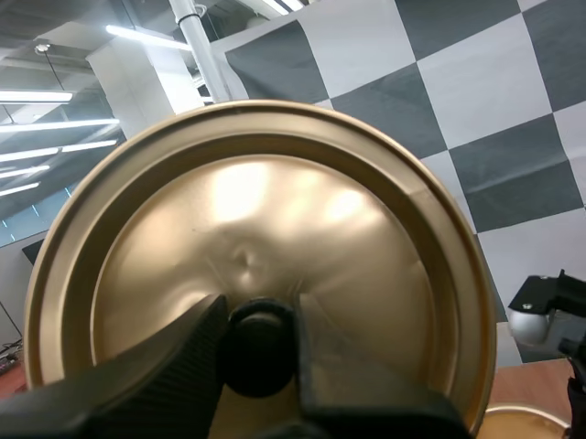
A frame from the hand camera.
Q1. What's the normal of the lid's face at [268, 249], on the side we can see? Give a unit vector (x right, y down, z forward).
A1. x=-0.04, y=-0.11, z=-0.99

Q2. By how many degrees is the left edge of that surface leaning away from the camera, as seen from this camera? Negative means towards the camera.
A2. 6

